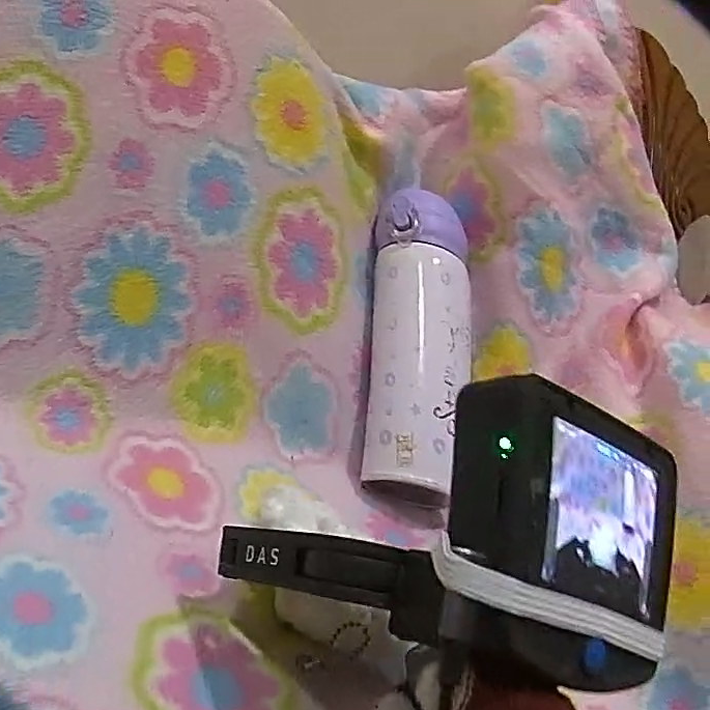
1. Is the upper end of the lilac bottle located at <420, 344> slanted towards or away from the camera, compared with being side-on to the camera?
away
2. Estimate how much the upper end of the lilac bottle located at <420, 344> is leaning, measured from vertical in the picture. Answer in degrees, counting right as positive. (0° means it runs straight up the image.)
4
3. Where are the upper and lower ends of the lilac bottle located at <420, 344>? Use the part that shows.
<424, 190> and <401, 498>
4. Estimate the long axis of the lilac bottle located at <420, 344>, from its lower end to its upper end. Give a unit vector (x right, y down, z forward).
x=0.16, y=-0.91, z=0.38
